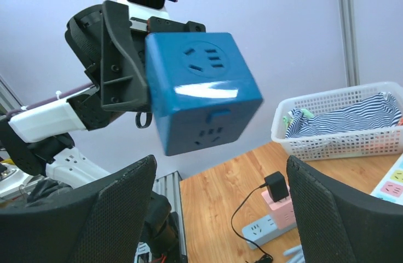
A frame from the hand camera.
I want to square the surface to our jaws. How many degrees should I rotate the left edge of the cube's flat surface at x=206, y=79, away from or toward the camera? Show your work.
Normal (right, down, forward): x=0.19, y=-0.43, z=-0.88
Line between the fingertips: x=0.99, y=0.00, z=-0.12
Result: turn it 17° away from the camera
